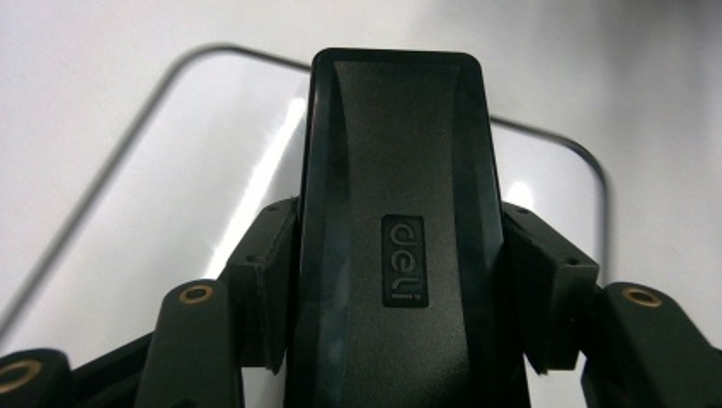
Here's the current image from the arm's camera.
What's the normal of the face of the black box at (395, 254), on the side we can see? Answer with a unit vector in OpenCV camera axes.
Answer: x=0.05, y=-0.40, z=-0.91
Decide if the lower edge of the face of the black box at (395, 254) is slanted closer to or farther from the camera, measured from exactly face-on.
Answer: closer
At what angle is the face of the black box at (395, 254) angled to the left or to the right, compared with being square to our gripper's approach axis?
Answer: 4 deg right
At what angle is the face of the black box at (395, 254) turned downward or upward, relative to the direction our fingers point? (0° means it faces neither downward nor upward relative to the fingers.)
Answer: 41 deg up
